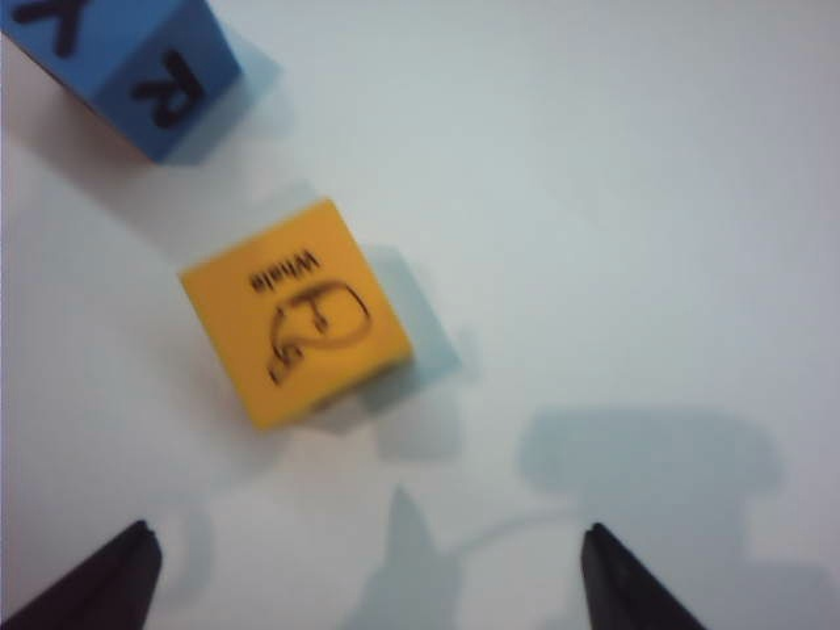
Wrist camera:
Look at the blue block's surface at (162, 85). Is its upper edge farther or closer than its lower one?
Closer.
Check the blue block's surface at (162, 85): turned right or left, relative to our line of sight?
Right.
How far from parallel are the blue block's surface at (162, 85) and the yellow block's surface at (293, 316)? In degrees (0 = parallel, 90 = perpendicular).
89 deg.
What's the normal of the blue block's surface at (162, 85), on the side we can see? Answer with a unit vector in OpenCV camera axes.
[0.77, 0.63, -0.11]
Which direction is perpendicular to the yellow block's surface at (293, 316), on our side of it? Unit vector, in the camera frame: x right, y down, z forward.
[0.01, -0.16, -0.99]
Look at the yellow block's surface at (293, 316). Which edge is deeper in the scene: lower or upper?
Upper.
